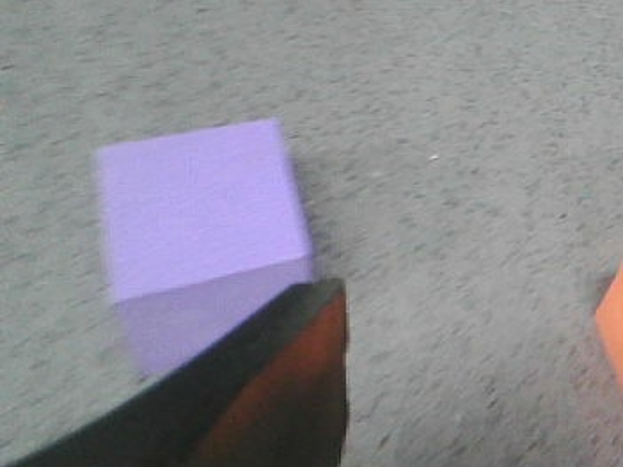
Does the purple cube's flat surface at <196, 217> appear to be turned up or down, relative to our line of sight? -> up
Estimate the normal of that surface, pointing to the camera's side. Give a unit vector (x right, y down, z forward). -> (-0.06, -0.51, -0.86)
